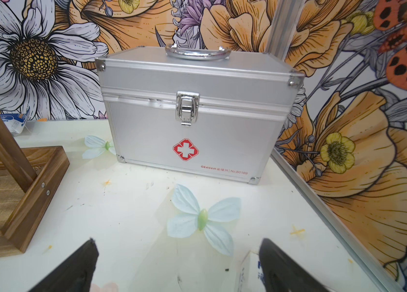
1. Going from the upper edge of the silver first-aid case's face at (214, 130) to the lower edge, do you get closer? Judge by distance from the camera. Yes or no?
No.
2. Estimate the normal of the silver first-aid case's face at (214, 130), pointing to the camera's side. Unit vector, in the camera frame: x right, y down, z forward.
x=-0.08, y=0.57, z=-0.82
